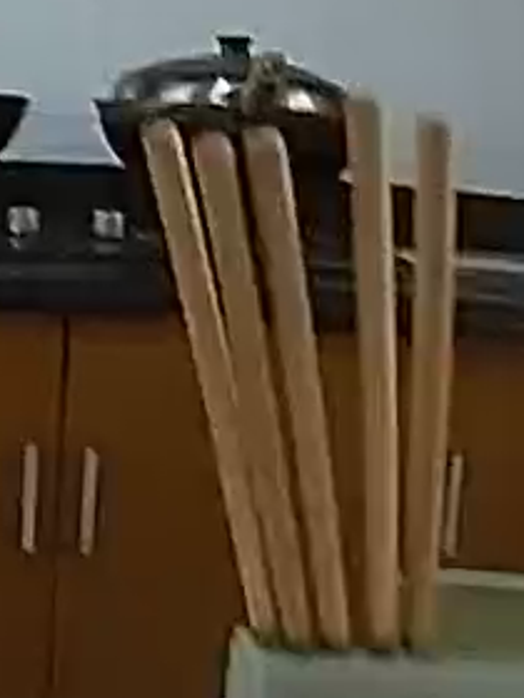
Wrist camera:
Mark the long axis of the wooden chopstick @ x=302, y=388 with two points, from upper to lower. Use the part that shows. x=262, y=127 and x=335, y=649
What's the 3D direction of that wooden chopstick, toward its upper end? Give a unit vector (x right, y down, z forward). x=-0.13, y=-0.85, z=-0.50
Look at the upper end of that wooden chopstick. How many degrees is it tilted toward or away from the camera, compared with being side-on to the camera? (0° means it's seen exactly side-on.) toward by 33 deg
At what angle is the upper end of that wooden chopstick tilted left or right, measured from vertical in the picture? left by 8 deg
